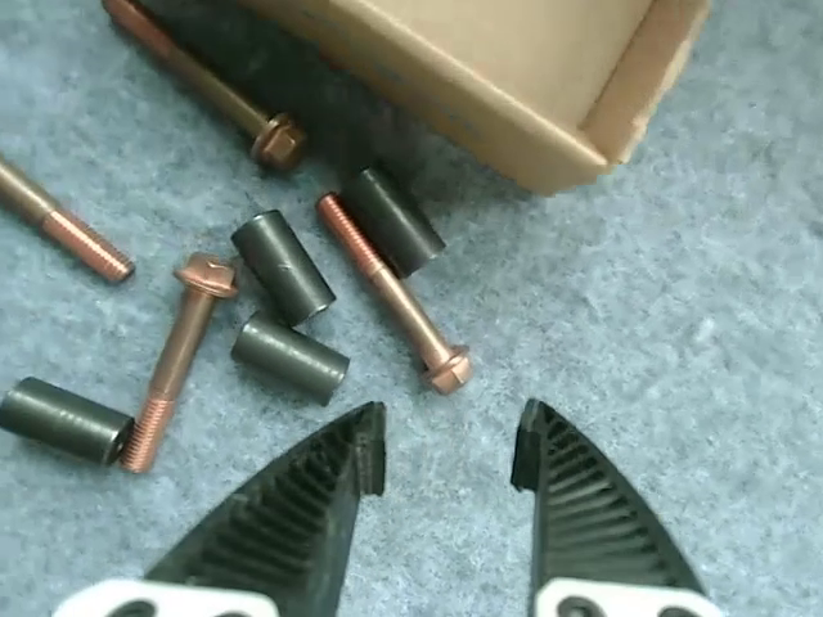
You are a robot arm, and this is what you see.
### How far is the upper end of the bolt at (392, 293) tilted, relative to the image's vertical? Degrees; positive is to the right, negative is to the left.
-37

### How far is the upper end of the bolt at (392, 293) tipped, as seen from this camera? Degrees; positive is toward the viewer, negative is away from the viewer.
-4

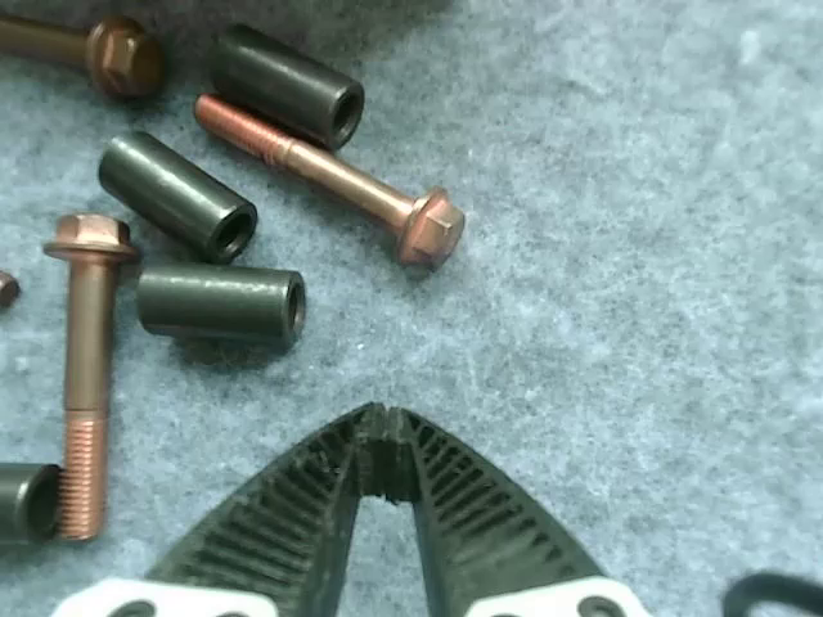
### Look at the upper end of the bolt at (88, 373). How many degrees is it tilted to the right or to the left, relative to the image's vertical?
Right by 2 deg

